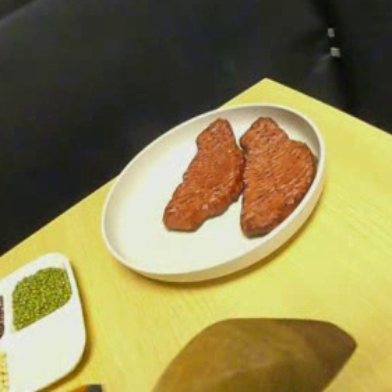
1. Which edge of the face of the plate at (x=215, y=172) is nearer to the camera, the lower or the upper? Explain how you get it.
Normal (right, down, forward): (-0.53, -0.60, -0.60)
Result: the lower edge
